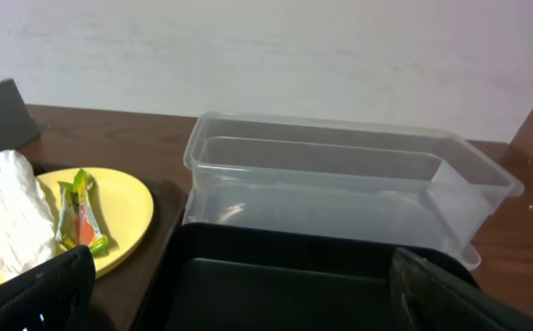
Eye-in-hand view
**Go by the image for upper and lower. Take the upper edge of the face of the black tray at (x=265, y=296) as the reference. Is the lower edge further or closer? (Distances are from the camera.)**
Closer.

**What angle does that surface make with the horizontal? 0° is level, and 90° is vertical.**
1°.

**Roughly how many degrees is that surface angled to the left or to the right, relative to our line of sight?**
9° right.

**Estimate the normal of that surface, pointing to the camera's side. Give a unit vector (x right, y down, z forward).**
x=0.12, y=-0.85, z=-0.52

